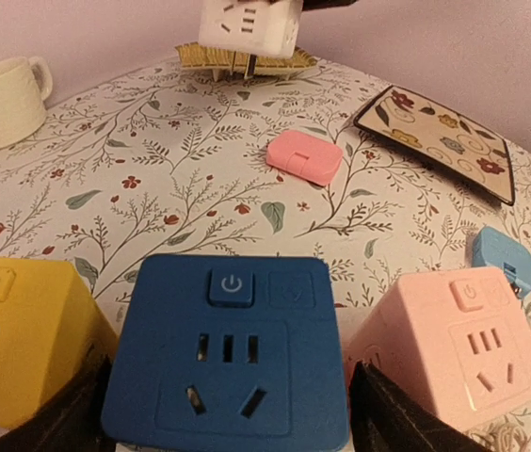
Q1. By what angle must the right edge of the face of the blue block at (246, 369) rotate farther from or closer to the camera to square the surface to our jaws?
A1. Turn it 1° farther from the camera.

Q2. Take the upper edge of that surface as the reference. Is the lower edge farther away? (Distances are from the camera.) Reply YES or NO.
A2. NO

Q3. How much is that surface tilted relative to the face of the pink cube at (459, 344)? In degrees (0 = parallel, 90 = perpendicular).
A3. 3°.

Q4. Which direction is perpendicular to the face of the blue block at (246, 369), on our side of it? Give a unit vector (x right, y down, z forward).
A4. x=0.05, y=-0.72, z=-0.69

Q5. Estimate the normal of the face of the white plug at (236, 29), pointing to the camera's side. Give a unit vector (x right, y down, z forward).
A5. x=-0.31, y=0.48, z=-0.82

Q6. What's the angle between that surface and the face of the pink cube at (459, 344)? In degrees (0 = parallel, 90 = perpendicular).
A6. 77°.

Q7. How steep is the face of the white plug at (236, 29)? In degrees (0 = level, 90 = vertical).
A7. 77°.

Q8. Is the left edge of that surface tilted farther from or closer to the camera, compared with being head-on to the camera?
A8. Farther from the camera.

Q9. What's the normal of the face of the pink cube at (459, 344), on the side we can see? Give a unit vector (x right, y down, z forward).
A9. x=0.10, y=-0.69, z=-0.71

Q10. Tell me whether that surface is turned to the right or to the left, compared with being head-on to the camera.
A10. To the right.

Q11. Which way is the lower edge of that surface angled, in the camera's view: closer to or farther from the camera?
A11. Closer to the camera.

